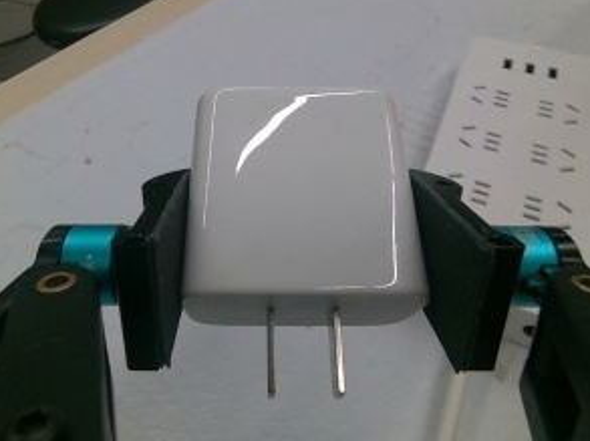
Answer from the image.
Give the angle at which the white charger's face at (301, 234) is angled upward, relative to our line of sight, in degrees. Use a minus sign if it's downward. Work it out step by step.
Normal (right, down, forward): [0.01, -0.33, -0.94]
Result: 17
